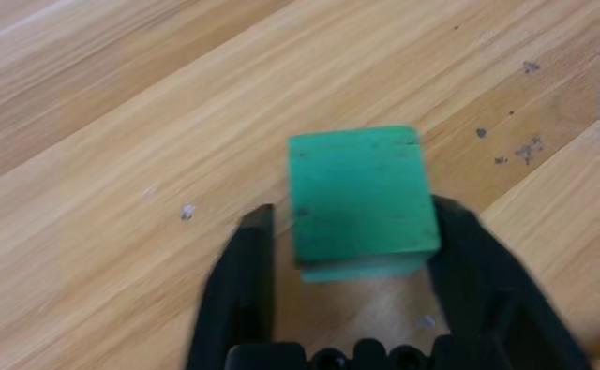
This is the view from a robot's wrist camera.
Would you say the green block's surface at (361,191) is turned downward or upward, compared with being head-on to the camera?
upward

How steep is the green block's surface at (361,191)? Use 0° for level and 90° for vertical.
3 degrees

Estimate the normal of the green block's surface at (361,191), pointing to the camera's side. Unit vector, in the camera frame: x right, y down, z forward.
[-0.08, -0.46, -0.88]

